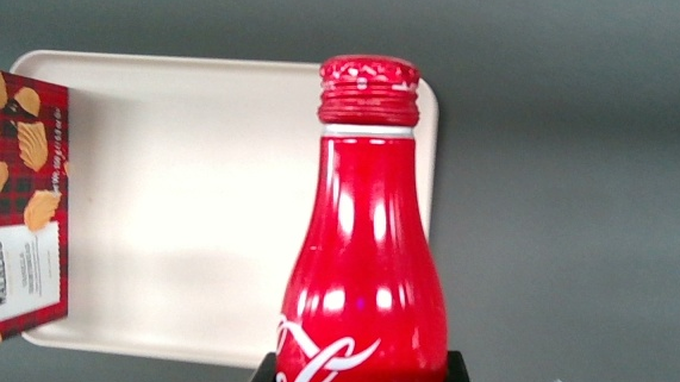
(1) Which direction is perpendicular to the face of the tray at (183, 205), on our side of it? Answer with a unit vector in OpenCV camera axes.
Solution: (-0.16, 0.01, -0.99)
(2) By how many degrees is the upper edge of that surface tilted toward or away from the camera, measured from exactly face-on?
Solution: Toward by 3 degrees.
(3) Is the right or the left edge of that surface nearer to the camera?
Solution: Right.
